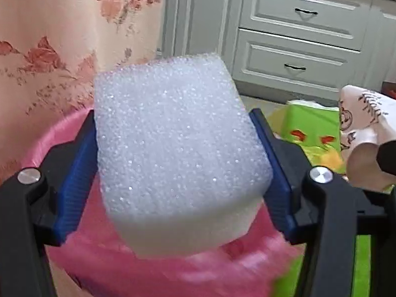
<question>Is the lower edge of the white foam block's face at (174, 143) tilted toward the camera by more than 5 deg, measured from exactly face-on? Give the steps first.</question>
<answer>Normal (right, down, forward): (0.10, -0.47, -0.88)
Result: yes</answer>
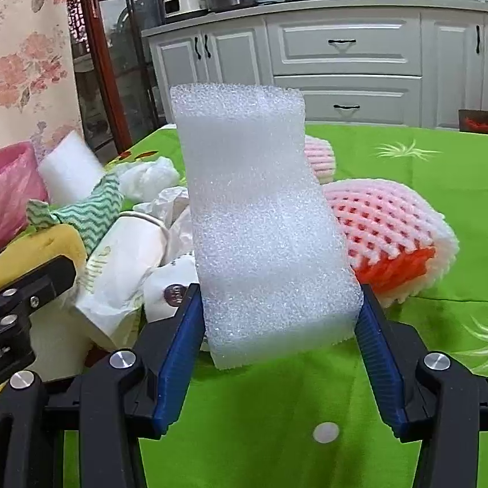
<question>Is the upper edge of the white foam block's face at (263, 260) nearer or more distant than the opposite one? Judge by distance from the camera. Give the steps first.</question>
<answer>Normal (right, down, forward): (-0.15, -0.40, -0.90)
Result: more distant</answer>
